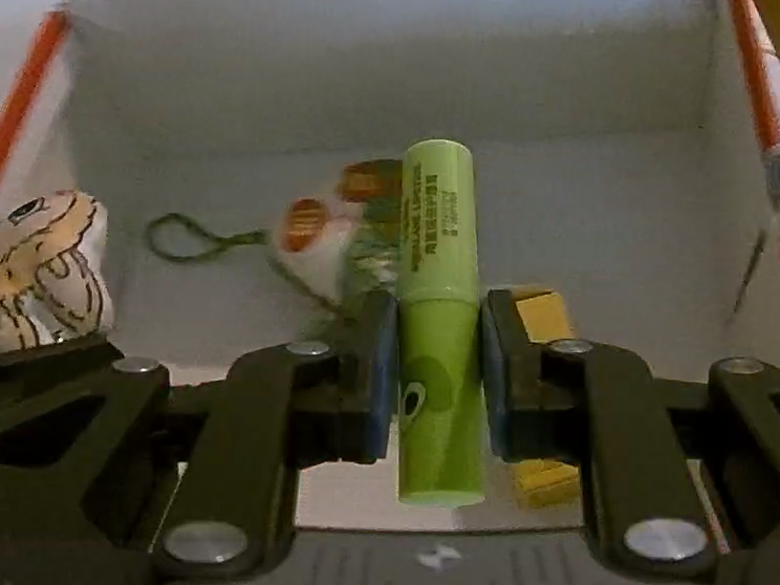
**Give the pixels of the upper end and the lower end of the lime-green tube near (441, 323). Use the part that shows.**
(440, 139) and (441, 506)

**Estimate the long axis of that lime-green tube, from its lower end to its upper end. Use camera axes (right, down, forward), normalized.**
[0.03, -0.89, 0.45]

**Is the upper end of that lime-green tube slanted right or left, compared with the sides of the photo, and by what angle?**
0 degrees.

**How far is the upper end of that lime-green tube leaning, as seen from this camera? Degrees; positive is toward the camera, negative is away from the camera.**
-26

